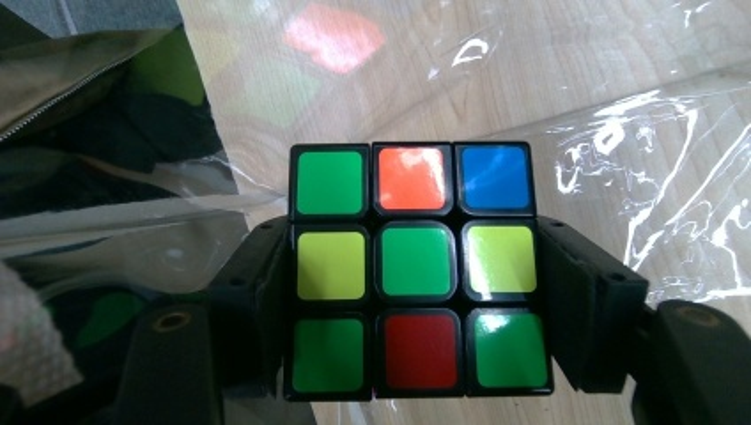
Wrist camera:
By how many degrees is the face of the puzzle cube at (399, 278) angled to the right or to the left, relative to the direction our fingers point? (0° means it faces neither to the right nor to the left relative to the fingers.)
to the left by 1 degree
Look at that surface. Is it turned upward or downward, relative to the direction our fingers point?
upward
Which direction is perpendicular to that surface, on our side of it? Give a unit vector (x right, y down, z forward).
(-0.01, -0.27, -0.96)
